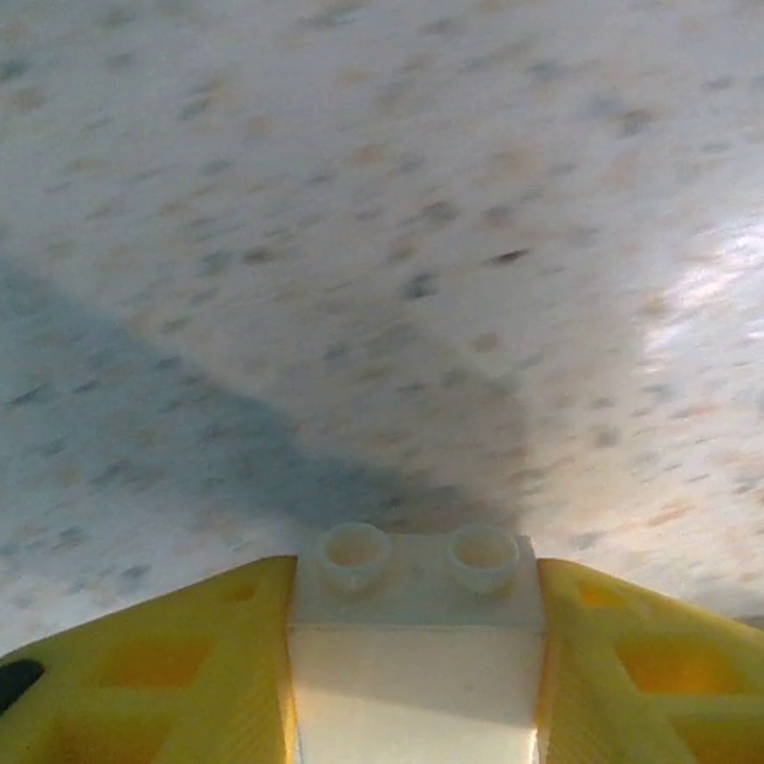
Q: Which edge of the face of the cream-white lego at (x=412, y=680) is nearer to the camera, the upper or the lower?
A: upper
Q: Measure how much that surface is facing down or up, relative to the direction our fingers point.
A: down by 1°
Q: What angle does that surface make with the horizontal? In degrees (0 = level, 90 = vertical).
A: 3°
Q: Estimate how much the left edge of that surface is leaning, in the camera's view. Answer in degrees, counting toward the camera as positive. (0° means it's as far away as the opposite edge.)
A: -3
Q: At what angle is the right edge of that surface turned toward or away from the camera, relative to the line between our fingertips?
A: toward by 1°
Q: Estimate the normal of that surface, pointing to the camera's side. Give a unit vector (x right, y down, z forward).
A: (-0.07, 0.51, -0.86)
